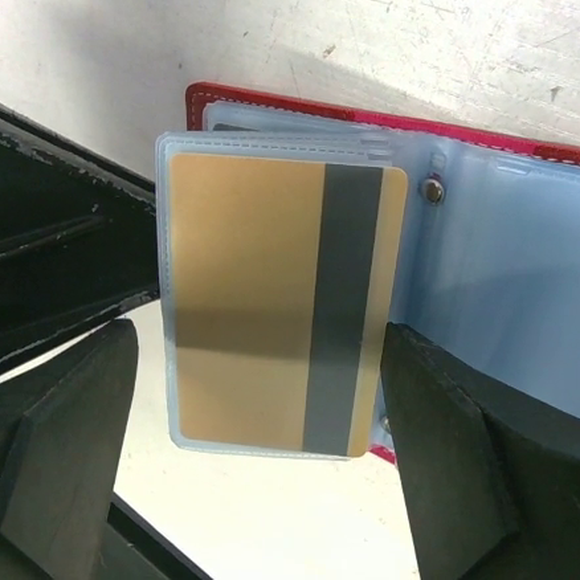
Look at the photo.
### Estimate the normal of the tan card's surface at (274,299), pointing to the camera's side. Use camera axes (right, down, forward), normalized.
x=-0.06, y=0.44, z=-0.90

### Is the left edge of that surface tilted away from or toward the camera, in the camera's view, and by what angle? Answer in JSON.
{"direction": "away", "degrees": 5}

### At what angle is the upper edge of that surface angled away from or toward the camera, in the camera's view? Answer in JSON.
{"direction": "toward", "degrees": 27}

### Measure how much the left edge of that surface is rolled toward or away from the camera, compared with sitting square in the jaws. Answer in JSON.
{"direction": "away", "degrees": 5}

